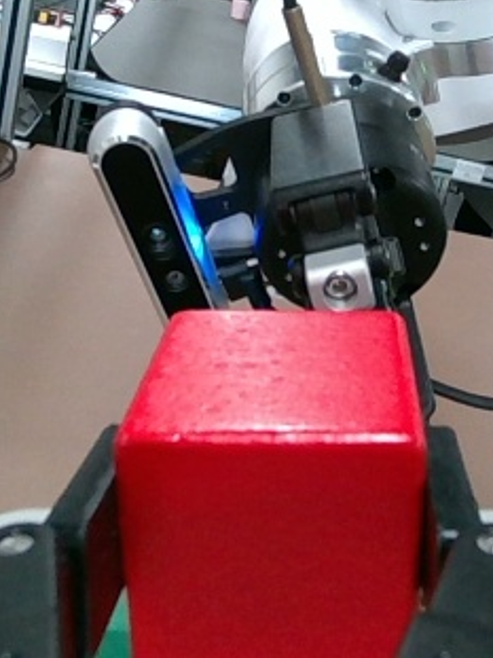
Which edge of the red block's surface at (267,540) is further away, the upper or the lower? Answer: The lower edge
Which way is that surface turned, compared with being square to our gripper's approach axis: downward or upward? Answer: Downward
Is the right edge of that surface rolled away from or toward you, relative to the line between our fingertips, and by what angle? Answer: Toward me by 1°
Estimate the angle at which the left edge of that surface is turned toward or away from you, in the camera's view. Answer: Away from me by 6°
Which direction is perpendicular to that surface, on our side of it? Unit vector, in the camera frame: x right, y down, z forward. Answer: [-0.11, 0.42, -0.90]
